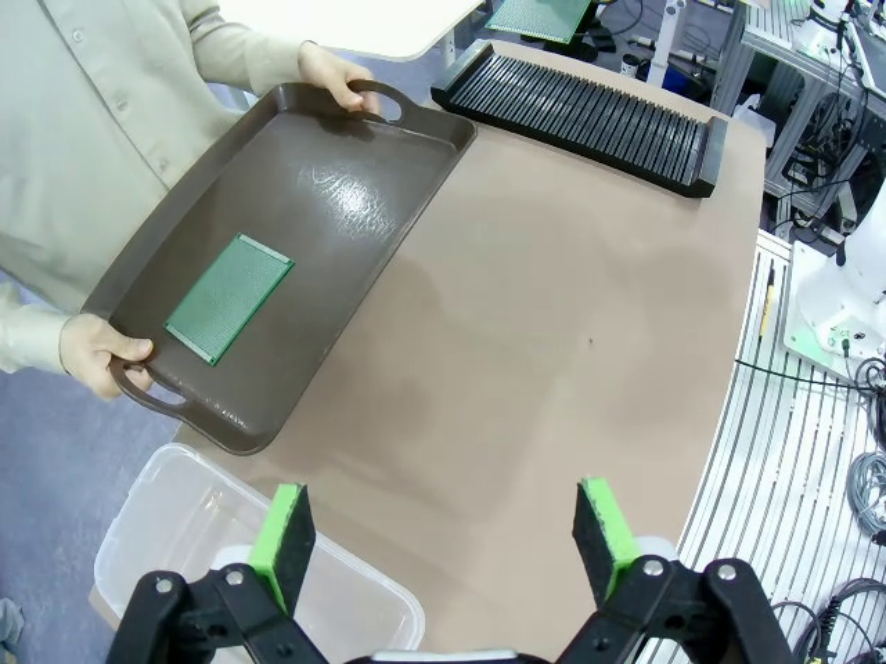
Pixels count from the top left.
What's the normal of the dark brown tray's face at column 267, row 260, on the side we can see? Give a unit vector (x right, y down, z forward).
[-0.06, -0.42, -0.90]
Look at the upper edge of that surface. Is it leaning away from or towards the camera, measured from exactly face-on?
Away from the camera.
